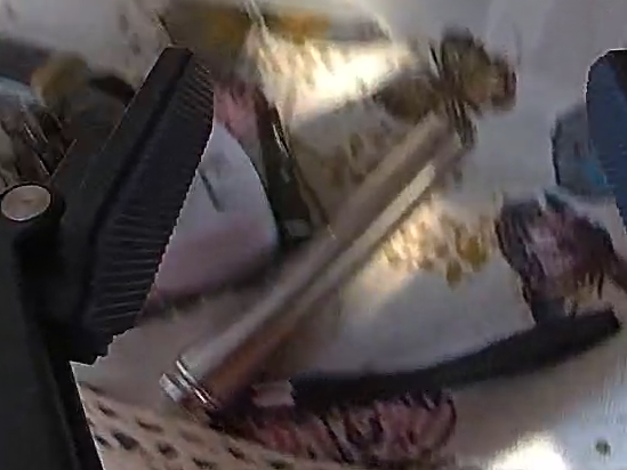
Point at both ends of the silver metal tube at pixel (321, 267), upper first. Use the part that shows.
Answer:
(453, 115) and (183, 408)
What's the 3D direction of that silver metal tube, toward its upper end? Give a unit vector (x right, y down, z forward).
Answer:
(0.64, -0.71, 0.29)
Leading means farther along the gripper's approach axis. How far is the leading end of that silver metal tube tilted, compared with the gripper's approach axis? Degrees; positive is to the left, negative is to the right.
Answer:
-38
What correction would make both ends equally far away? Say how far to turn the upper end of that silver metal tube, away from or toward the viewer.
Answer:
turn it toward the viewer by 16 degrees
